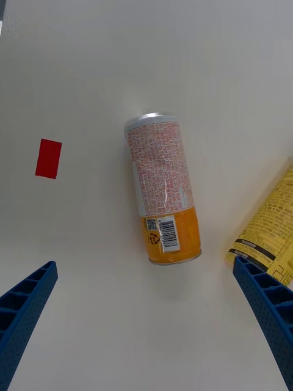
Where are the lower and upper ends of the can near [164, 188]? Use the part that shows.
[179, 262] and [148, 113]
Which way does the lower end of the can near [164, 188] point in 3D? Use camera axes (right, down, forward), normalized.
[0.21, 0.98, 0.04]
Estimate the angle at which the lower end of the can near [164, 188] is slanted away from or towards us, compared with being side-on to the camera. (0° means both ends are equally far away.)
2° away
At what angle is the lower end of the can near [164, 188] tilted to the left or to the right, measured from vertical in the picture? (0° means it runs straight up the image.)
12° right
